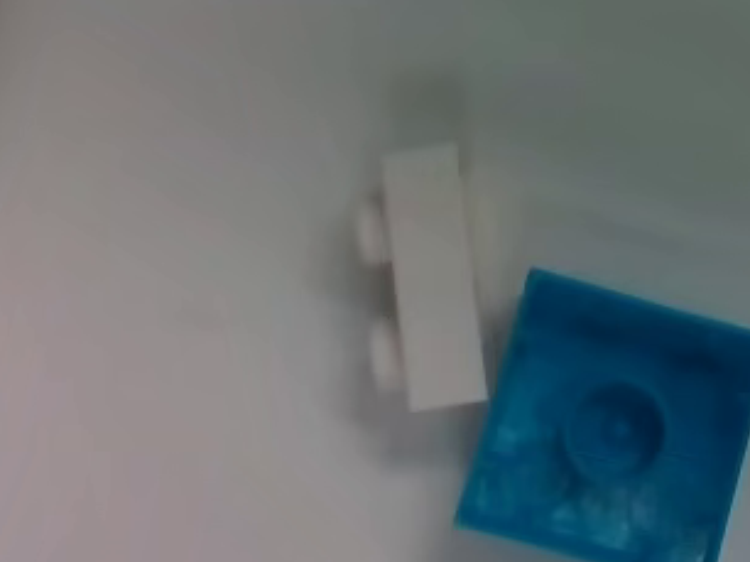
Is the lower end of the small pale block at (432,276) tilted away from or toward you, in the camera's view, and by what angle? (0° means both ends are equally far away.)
toward by 3 degrees

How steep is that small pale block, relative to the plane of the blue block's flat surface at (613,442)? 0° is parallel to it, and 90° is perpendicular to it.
2 degrees

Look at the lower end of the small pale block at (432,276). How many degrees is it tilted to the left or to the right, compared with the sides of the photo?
right by 6 degrees

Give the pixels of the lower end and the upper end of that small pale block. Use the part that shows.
(446,407) and (419,148)

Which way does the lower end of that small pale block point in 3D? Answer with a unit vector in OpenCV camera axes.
x=0.11, y=0.99, z=-0.06

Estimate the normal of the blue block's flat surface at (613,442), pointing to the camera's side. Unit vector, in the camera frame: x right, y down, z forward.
x=-0.21, y=-0.06, z=-0.98

